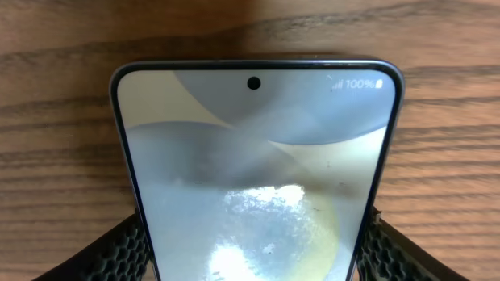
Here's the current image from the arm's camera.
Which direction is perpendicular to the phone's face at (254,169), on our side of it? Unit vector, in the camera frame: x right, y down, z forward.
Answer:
[0.02, 0.45, -0.89]
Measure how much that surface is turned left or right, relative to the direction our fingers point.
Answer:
0°
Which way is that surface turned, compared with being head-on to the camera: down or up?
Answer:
Down
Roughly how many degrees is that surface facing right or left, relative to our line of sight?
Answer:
Right by 2°
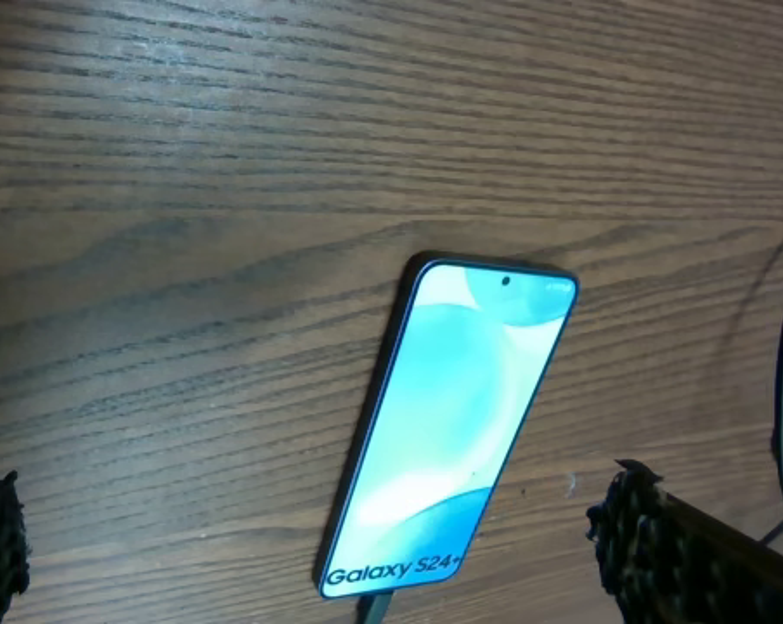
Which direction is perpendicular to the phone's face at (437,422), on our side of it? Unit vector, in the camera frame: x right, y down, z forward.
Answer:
[0.45, 0.41, -0.80]
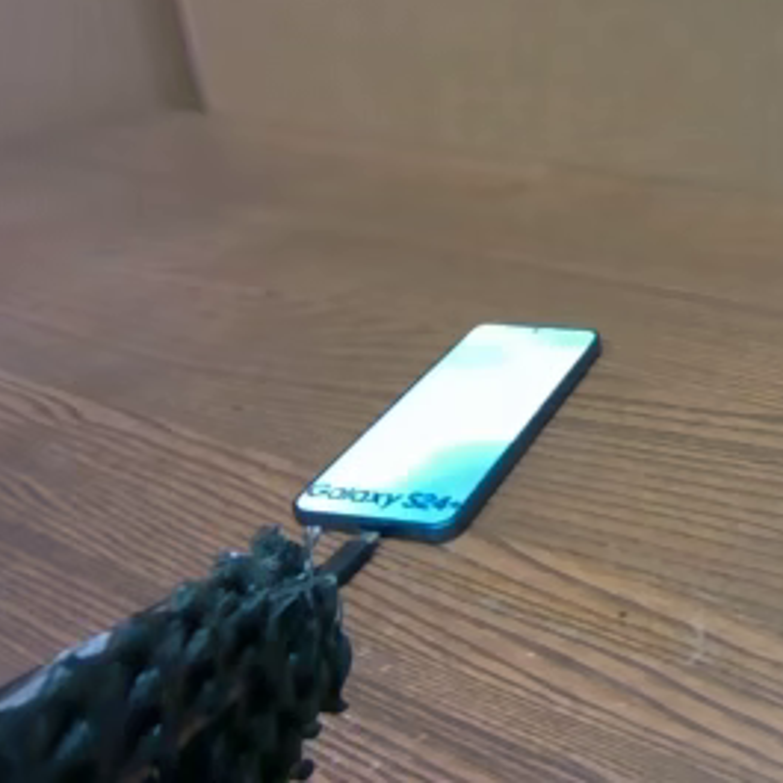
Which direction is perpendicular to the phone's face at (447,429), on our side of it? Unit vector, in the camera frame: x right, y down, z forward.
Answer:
[-0.25, -0.84, -0.48]
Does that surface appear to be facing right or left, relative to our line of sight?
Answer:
Left
